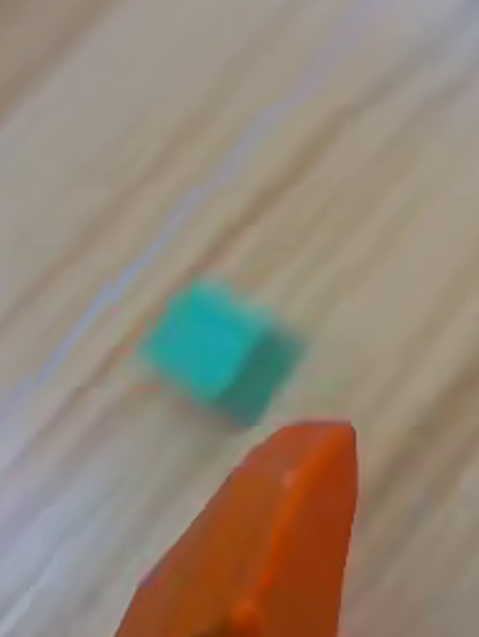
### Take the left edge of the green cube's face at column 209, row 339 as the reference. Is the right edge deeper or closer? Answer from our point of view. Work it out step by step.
Normal (right, down, forward): [-0.37, -0.33, -0.87]
Result: Closer

